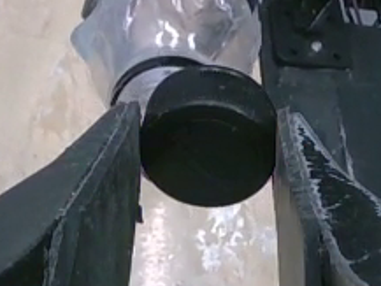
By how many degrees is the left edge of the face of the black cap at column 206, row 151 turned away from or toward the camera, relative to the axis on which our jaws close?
away from the camera by 1 degree
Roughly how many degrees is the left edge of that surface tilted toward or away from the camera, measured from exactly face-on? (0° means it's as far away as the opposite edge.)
away from the camera by 4 degrees
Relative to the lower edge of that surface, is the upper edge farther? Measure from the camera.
no
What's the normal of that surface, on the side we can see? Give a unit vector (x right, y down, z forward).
x=-0.08, y=0.49, z=-0.87
